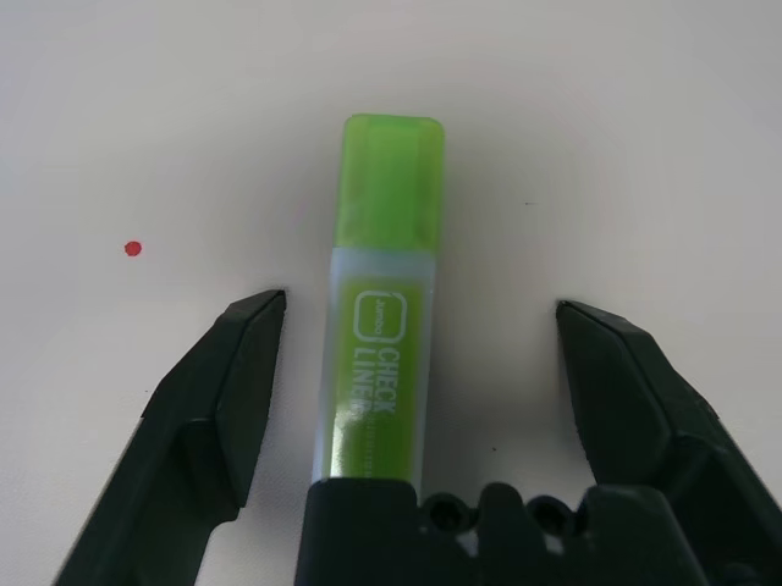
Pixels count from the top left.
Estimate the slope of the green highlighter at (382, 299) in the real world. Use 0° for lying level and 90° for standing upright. 0 deg
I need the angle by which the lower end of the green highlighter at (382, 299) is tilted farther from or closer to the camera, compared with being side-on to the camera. 5 deg closer
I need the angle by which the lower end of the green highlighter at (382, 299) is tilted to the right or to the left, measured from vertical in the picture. 6 deg left
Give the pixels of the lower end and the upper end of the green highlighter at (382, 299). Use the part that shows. (362, 484) and (402, 116)
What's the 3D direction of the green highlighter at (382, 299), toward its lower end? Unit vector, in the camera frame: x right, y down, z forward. x=-0.11, y=0.99, z=-0.09
